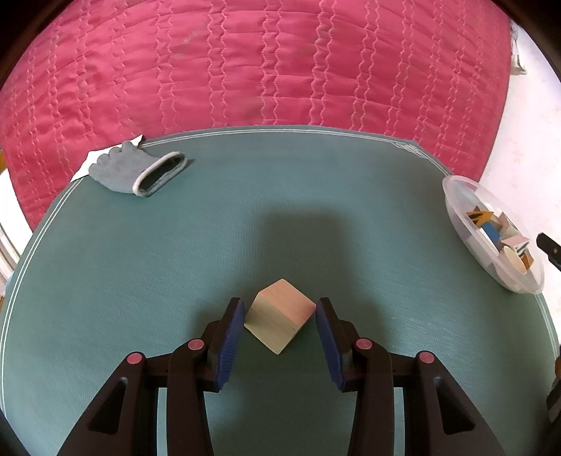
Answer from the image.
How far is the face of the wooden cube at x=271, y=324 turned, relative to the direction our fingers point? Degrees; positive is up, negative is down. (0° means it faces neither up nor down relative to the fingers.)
8
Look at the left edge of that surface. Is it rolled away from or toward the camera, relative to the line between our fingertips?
Away.
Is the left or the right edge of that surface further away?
Left.
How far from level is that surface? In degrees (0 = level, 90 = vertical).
55 degrees.
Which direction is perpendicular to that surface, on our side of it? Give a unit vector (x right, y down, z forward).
(-0.45, 0.03, -0.89)
